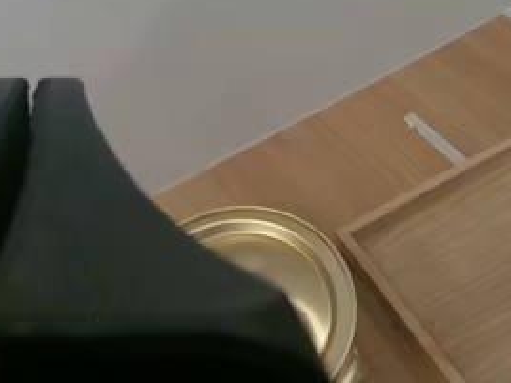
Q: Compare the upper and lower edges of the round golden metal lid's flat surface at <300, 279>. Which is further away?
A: Upper
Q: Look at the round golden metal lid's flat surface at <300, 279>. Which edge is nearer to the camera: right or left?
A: Right
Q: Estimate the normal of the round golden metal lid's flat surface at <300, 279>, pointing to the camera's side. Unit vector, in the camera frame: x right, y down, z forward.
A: (-0.25, -0.66, -0.71)
